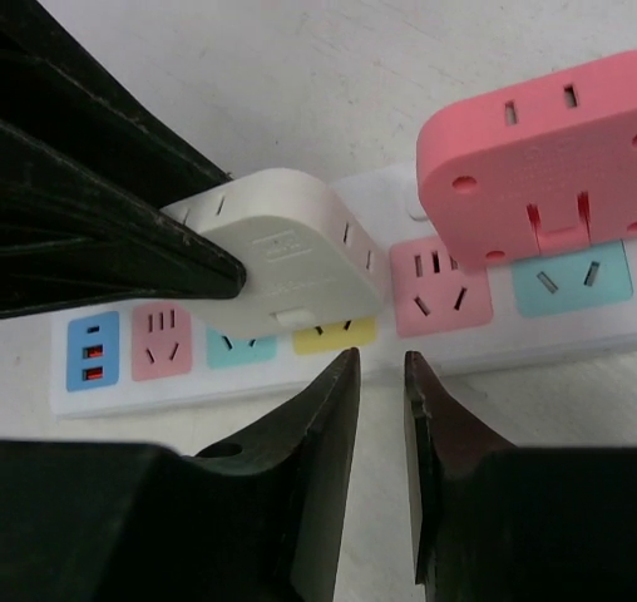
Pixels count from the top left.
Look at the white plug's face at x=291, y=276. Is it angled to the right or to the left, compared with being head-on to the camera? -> To the left.
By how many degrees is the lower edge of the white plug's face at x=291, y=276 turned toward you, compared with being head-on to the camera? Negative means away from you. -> -57
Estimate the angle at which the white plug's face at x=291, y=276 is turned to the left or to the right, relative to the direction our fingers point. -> 1° to the right.
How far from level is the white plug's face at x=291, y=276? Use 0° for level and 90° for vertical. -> 72°.
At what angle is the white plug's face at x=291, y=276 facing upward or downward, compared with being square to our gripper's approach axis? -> 9° downward.
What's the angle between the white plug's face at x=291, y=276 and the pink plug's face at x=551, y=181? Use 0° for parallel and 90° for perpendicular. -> 5°.
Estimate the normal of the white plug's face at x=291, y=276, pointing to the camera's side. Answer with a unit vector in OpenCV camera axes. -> [-0.08, 0.86, -0.51]
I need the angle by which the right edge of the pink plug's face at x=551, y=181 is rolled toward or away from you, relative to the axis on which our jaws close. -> 1° away from me.
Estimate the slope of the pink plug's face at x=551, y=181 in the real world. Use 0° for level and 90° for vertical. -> 76°.
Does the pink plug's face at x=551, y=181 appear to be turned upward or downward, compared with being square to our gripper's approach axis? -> Downward.
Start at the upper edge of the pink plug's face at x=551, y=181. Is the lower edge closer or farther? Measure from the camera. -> Farther.
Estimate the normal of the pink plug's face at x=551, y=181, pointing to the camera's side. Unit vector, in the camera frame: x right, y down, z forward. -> [-0.06, 0.90, -0.44]
